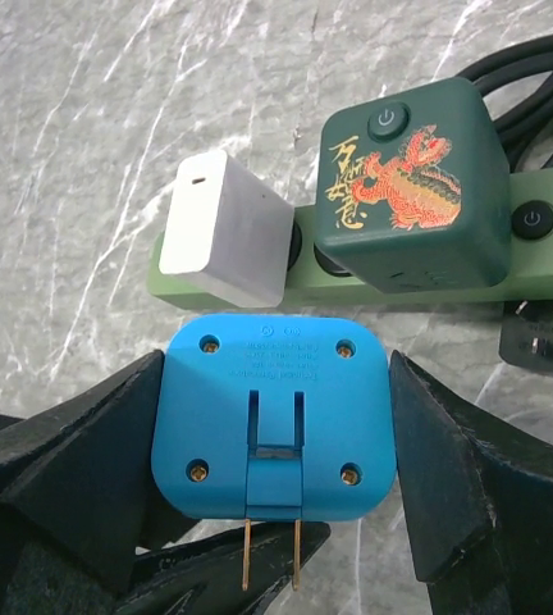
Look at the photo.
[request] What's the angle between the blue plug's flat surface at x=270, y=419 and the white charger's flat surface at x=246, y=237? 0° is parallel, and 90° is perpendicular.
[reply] 59°
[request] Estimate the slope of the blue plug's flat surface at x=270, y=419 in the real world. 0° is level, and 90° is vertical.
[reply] 38°
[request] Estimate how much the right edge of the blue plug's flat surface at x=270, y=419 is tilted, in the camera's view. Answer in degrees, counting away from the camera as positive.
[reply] -1
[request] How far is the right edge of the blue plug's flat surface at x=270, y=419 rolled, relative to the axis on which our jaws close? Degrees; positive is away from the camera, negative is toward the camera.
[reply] 2
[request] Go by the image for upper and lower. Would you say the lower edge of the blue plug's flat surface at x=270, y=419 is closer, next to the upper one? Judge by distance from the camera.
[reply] Yes
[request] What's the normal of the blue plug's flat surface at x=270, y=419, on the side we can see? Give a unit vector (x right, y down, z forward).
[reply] x=0.00, y=-0.44, z=-0.90
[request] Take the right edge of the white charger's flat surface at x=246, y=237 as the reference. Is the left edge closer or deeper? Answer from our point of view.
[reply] Closer
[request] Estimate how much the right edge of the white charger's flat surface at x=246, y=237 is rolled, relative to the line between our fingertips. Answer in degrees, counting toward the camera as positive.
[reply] -57
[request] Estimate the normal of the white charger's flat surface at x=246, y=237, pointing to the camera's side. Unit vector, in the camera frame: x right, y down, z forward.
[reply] x=0.81, y=0.01, z=-0.58
